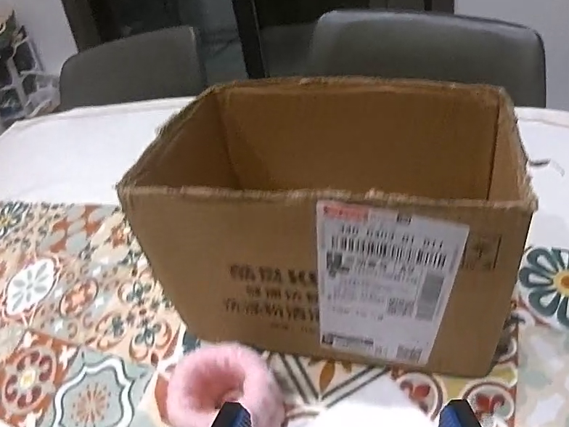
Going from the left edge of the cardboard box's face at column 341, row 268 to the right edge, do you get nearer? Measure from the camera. yes
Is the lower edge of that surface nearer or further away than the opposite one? further away
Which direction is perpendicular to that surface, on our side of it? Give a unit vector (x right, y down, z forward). x=-0.30, y=0.63, z=-0.71
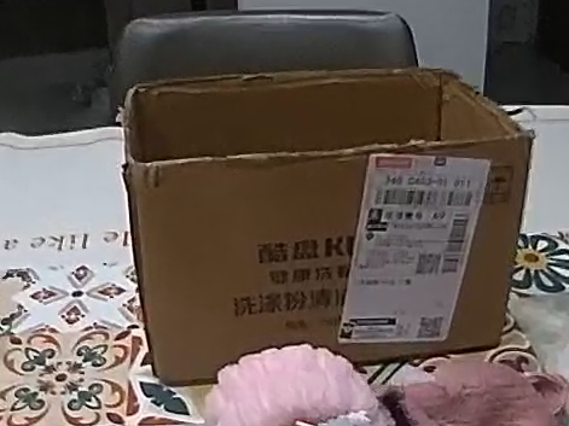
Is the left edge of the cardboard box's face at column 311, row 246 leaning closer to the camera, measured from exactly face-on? yes
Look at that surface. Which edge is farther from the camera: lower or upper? lower
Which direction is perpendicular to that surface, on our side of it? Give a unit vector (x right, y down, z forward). x=0.17, y=0.46, z=-0.87
